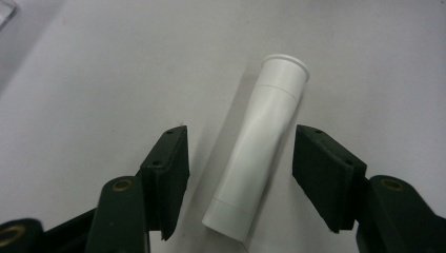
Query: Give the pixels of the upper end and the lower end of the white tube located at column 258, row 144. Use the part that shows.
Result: column 291, row 57 and column 223, row 234
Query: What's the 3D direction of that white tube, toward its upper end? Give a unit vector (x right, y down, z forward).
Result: x=0.39, y=-0.89, z=0.24
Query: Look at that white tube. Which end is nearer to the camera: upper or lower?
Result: lower
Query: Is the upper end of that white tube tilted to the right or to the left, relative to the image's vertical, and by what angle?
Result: right by 21°
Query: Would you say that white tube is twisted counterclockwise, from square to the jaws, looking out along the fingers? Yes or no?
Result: no
